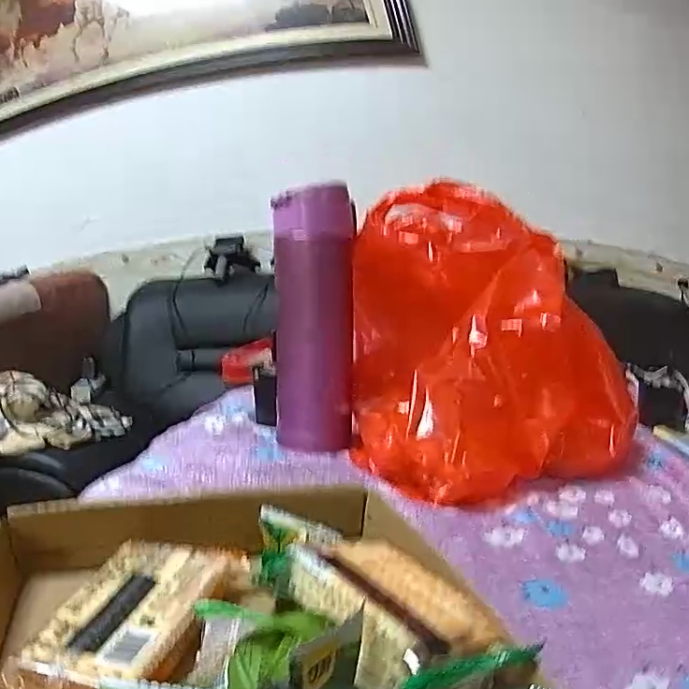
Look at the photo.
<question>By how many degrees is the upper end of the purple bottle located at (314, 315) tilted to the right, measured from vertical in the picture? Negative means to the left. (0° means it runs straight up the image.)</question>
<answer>2</answer>
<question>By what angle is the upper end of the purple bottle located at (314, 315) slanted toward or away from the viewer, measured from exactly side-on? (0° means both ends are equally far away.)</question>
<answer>Away by 3 degrees.</answer>
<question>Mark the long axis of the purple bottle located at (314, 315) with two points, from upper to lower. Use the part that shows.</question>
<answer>(315, 181) and (307, 451)</answer>
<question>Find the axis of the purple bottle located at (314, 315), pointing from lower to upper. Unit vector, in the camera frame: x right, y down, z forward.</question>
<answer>x=0.07, y=-1.00, z=0.00</answer>
